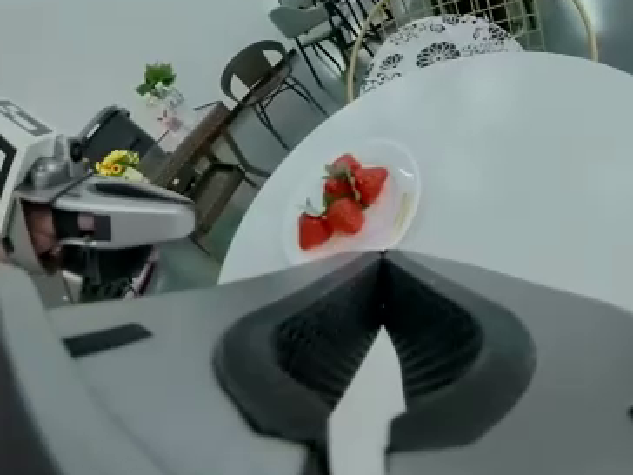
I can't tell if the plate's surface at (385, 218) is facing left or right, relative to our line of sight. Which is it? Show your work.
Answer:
Normal (right, down, forward): (-0.59, -0.42, -0.69)
Result: Left.
